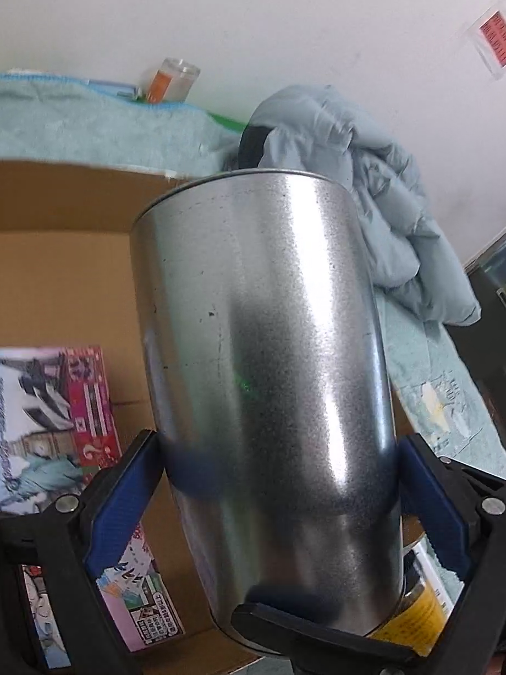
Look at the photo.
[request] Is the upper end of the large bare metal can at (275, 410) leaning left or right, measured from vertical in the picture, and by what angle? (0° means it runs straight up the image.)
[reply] 8 degrees left
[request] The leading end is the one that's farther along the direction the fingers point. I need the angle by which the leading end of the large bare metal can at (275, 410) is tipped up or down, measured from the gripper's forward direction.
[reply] 70 degrees up
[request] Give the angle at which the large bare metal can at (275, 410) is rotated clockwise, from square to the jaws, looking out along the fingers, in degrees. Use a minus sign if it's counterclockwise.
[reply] -9
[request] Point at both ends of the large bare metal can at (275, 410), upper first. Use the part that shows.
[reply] (243, 171) and (311, 644)
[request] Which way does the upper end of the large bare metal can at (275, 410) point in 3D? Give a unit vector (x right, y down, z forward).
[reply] x=-0.13, y=-0.99, z=0.09
